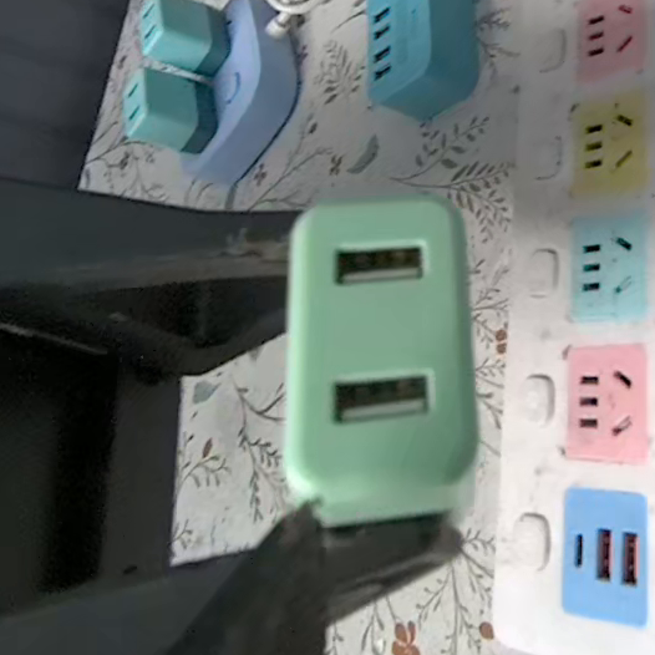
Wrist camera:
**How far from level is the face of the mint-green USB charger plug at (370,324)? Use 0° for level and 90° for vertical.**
51°.

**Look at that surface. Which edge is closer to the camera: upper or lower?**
Lower.

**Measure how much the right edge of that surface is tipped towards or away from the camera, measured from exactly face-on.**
Towards by 3°.

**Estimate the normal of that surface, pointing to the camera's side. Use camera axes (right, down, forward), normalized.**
x=-0.09, y=-0.29, z=-0.95

